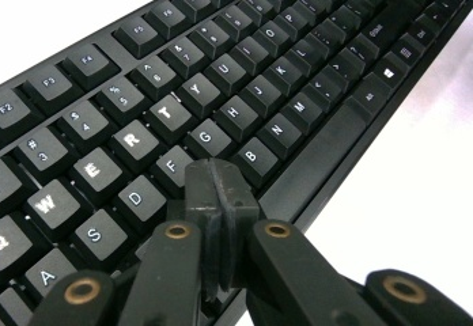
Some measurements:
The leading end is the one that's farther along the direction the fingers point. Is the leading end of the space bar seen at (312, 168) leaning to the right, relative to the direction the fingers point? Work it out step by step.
Ends: upper (357, 111); lower (270, 219)
Axis, lower to upper (right, down, forward): (0.60, -0.62, 0.49)
Fingers: (-0.16, -0.32, 0.93)
Result: Yes
